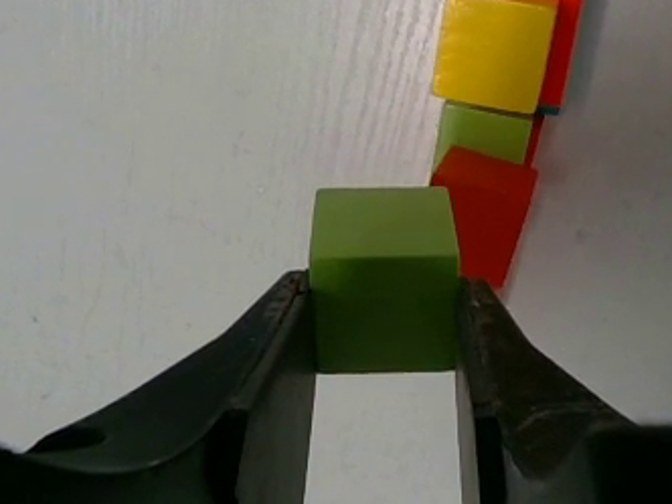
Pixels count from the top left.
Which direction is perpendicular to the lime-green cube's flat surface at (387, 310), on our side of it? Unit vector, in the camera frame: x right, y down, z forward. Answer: [-0.06, 0.47, -0.88]
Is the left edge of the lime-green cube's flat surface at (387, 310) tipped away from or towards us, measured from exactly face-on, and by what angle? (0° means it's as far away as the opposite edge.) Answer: 0°
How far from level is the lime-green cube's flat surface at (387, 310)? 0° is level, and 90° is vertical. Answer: 15°
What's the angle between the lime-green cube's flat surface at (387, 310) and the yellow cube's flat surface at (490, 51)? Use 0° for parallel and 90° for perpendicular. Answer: 13°
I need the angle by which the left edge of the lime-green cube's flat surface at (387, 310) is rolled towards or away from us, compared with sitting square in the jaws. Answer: towards us by 3°
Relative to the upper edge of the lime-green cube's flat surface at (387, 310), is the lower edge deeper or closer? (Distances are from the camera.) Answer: deeper
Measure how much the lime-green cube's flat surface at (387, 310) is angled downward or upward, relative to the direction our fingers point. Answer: upward by 26°
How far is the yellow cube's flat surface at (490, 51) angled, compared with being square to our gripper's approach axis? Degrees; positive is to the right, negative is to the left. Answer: -12
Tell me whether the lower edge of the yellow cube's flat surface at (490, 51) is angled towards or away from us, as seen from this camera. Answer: away from us
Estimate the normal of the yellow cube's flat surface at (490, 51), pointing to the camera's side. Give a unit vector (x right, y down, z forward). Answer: [-0.28, 0.41, -0.87]
